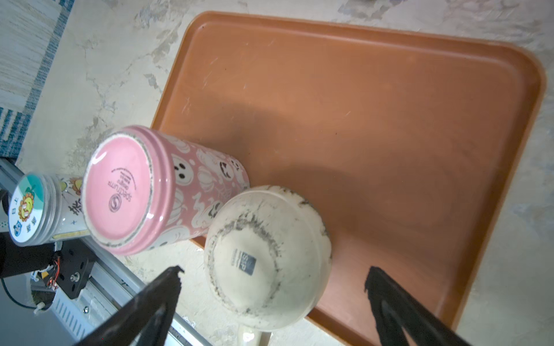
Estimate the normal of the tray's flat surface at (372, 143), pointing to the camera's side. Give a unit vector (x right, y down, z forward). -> x=-0.31, y=-0.11, z=-0.94
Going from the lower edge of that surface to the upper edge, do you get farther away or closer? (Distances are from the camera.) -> farther away
